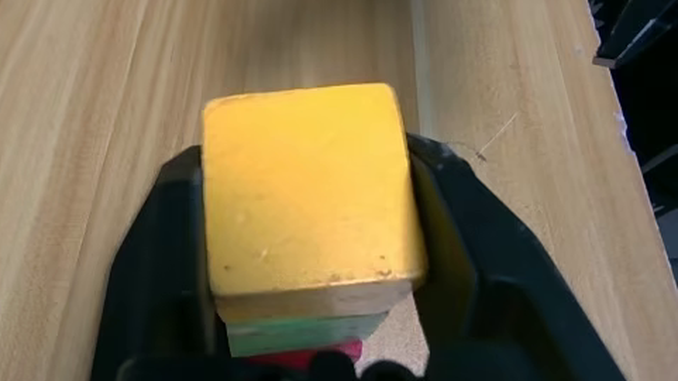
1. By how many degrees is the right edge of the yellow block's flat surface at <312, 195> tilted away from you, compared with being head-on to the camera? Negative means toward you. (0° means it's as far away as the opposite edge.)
5
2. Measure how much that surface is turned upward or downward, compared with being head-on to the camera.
21° up.
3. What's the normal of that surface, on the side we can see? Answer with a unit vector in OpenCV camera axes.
x=0.12, y=-0.37, z=-0.92
